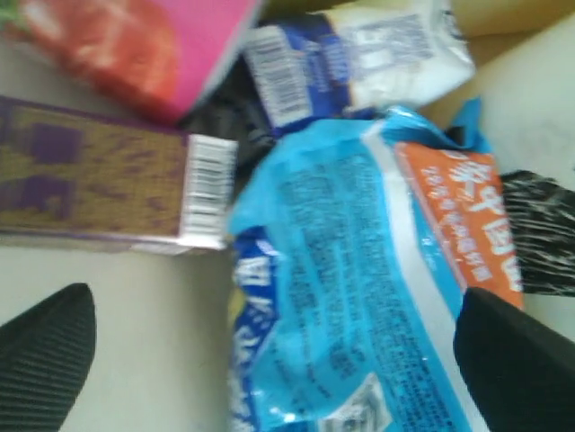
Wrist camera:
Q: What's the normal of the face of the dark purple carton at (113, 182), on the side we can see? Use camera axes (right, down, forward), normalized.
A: [0.47, -0.11, -0.87]
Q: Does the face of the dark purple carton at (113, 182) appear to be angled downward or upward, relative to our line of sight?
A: Up
